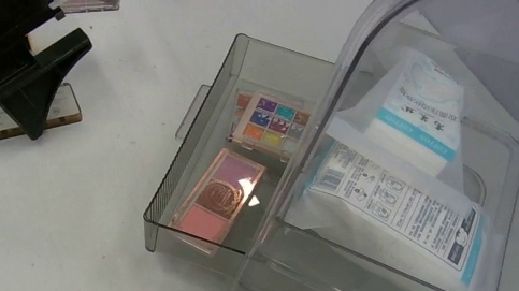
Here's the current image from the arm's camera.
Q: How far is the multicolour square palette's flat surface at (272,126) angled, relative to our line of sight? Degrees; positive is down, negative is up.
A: -45
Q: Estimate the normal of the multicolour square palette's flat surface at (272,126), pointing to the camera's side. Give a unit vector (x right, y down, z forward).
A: x=0.19, y=-0.66, z=-0.73
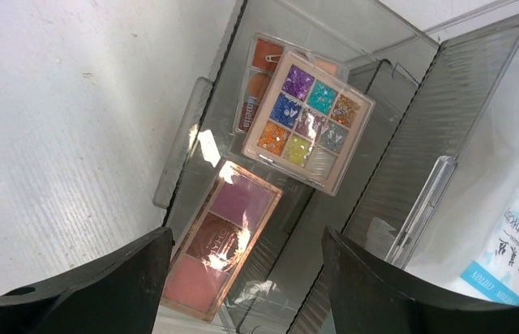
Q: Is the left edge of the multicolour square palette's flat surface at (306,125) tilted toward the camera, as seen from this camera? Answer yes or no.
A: Yes
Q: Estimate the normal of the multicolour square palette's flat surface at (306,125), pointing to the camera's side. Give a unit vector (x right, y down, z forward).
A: x=0.27, y=0.06, z=-0.96
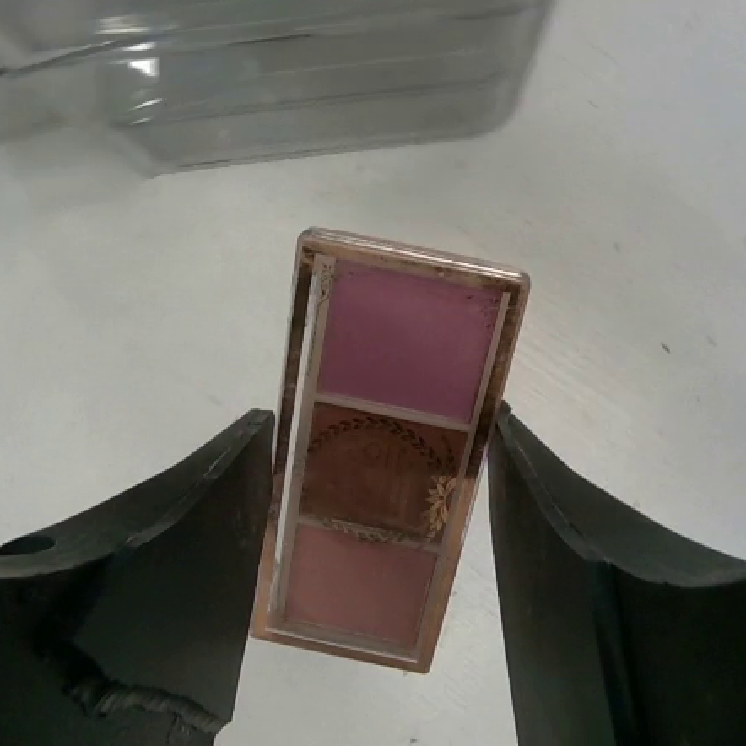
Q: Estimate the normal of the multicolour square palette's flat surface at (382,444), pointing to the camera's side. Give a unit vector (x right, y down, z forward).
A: x=-0.09, y=0.32, z=-0.94
